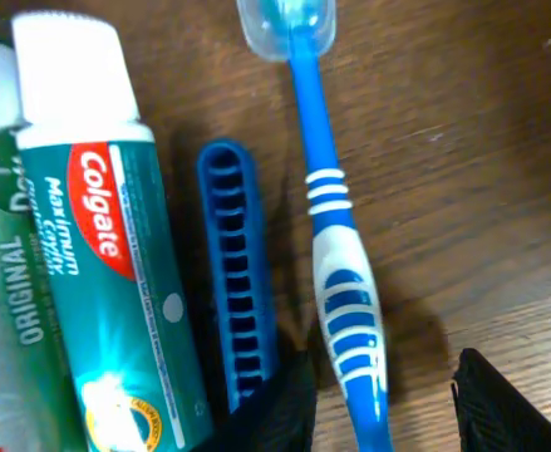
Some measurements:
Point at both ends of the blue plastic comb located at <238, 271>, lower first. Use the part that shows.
<258, 406> and <219, 141>
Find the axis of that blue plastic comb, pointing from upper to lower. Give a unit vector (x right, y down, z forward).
(0.13, 0.99, 0.07)
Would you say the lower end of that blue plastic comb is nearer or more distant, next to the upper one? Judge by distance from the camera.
more distant
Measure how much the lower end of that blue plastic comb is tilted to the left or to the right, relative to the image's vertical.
8° right
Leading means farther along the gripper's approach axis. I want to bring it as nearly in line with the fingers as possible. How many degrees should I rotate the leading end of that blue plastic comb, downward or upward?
turn it 70° down
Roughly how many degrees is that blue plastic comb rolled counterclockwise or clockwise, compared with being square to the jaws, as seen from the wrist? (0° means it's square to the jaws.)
7° CCW
